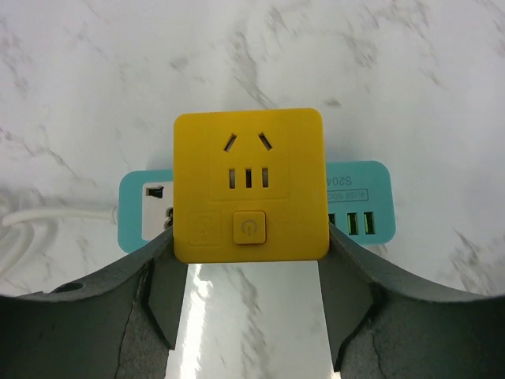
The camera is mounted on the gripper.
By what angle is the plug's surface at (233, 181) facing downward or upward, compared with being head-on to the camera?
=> 5° up
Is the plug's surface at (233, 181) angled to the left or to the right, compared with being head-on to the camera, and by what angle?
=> 7° left
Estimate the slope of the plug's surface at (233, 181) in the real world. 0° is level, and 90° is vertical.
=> 3°
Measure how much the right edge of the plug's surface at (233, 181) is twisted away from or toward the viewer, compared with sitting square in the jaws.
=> 2° toward
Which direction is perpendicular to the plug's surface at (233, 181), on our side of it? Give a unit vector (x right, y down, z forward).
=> (-0.06, -0.07, -1.00)
